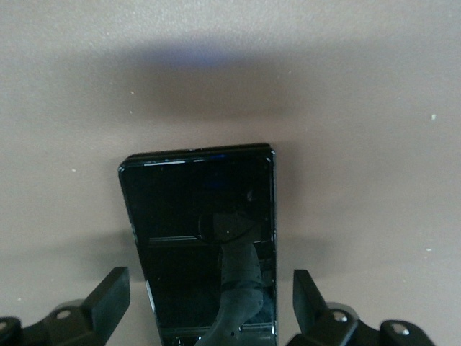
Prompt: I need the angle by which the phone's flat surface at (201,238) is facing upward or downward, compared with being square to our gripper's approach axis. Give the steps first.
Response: Normal (right, down, forward): (0.01, 0.35, -0.94)
Fingers: (0.00, -0.11, 0.99)
Result: down by 14°

